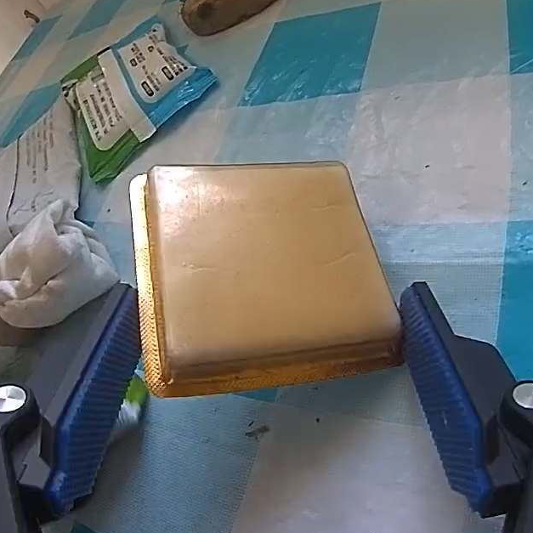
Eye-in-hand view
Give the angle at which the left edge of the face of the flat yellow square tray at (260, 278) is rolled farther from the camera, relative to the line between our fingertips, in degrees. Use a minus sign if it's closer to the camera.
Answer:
-6
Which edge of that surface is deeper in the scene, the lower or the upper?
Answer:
Upper.
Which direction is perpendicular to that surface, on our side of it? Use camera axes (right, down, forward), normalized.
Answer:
[0.10, -0.51, -0.85]
